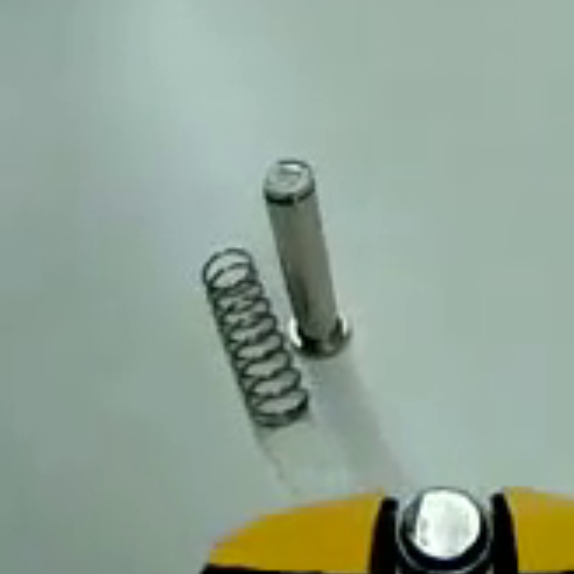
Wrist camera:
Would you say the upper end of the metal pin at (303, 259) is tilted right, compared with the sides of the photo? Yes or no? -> No.
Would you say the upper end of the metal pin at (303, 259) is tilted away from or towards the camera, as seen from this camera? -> Towards.
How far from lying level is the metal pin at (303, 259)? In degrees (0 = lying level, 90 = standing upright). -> 89°.
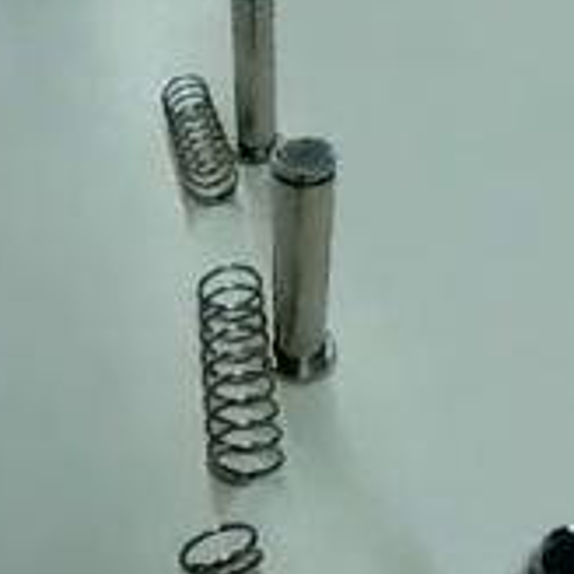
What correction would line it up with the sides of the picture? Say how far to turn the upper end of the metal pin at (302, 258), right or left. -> 0°.
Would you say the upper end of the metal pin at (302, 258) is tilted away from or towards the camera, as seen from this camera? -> Towards.
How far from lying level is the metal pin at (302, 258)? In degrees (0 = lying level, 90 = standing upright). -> 89°.
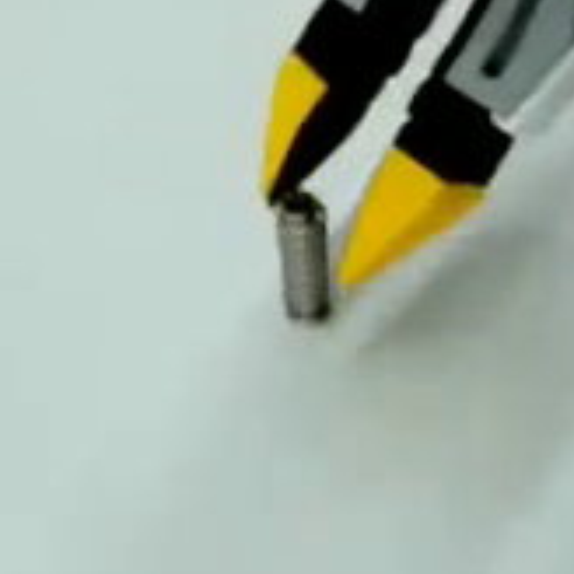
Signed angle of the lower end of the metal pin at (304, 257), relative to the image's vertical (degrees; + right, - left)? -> 5
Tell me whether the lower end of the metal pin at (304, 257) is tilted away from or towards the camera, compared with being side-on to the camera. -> Away.
